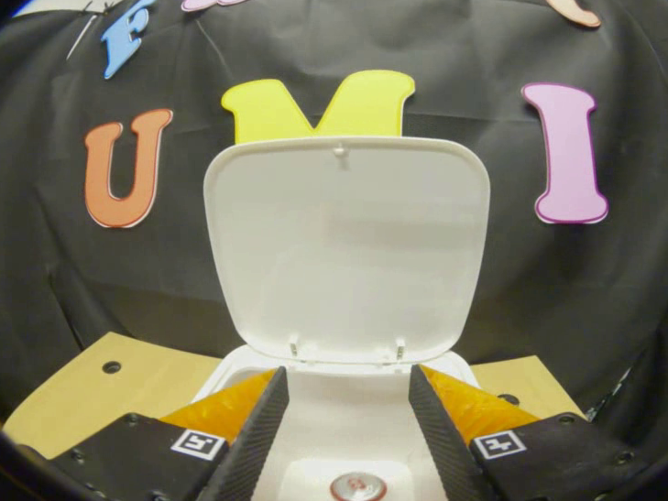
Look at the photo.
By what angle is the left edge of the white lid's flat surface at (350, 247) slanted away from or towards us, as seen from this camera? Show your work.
Normal (right, down, forward): x=-0.12, y=0.35, z=-0.93
Result: away by 4 degrees
